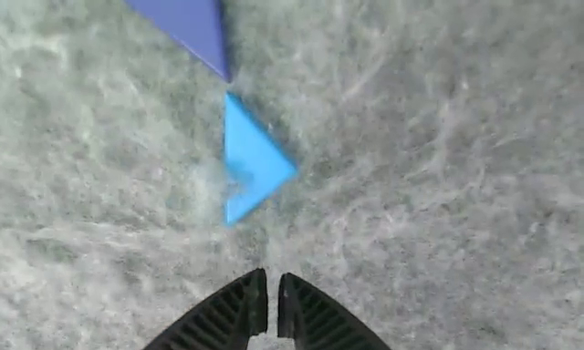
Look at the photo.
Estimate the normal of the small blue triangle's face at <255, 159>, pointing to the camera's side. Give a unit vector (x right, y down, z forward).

[-0.05, 0.29, -0.95]

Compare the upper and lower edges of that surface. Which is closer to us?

upper

